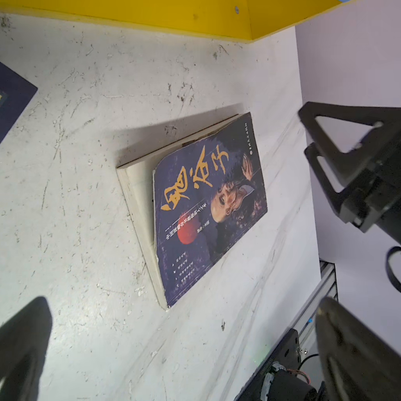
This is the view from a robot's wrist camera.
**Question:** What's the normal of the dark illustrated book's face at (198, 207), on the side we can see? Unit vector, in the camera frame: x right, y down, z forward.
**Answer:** (0.79, 0.14, -0.60)

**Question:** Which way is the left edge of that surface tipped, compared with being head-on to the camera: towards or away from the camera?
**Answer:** Towards the camera.

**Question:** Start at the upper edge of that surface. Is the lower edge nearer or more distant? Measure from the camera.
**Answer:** More distant.

